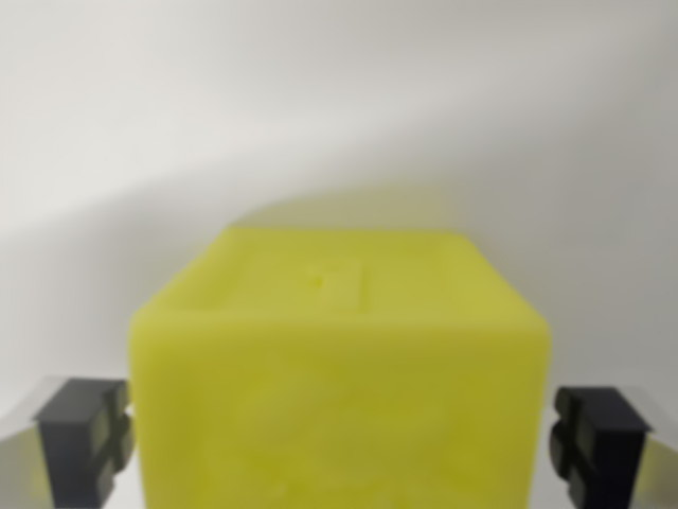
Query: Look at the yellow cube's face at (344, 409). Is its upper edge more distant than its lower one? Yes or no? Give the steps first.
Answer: Normal (right, down, forward): x=0.04, y=0.23, z=-0.97
Result: No
